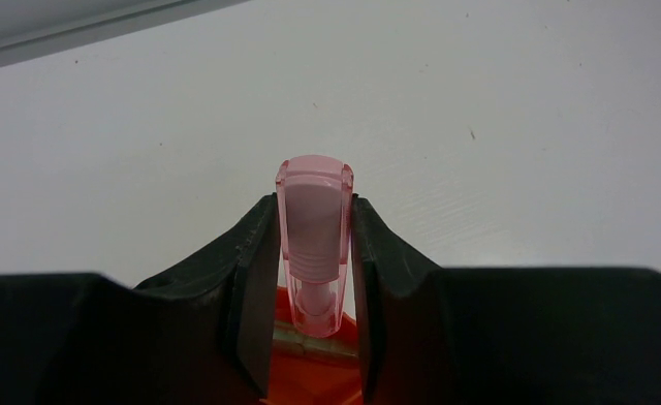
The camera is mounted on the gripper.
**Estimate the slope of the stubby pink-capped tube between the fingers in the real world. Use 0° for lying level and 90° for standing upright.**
63 degrees

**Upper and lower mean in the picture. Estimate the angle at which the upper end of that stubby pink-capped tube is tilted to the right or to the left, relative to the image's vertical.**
Left by 3 degrees

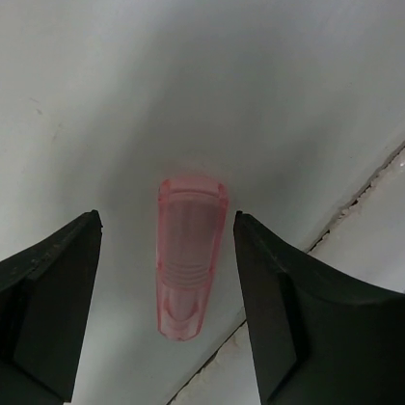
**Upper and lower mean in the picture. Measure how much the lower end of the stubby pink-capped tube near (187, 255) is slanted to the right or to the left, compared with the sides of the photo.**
Left by 7 degrees

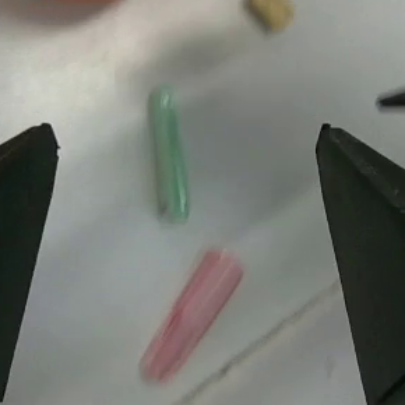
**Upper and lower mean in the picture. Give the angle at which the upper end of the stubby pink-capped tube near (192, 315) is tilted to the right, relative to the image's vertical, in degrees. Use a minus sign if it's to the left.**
34

